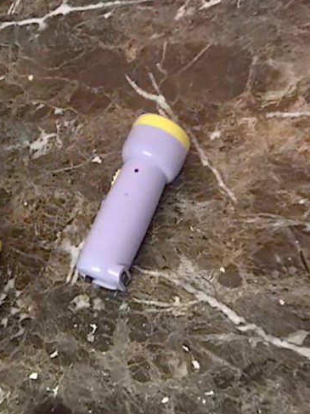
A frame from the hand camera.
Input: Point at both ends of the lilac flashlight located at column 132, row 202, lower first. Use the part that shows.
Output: column 95, row 283 and column 169, row 119
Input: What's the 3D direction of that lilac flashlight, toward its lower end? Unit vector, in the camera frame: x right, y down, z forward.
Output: [-0.41, 0.86, -0.29]
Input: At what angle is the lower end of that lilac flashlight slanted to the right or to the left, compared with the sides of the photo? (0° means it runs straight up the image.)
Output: 24° left.
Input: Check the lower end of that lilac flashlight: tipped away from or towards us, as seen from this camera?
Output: Towards.
